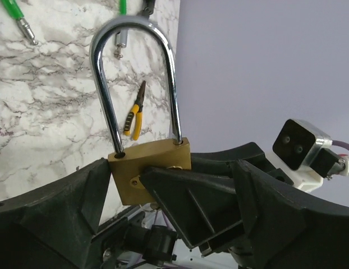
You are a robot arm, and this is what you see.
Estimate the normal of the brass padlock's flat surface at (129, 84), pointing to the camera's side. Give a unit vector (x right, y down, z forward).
(0.94, 0.10, -0.33)
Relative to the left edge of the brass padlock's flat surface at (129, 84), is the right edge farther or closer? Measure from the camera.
Farther
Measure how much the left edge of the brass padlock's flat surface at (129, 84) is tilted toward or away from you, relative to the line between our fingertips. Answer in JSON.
{"direction": "toward", "degrees": 72}
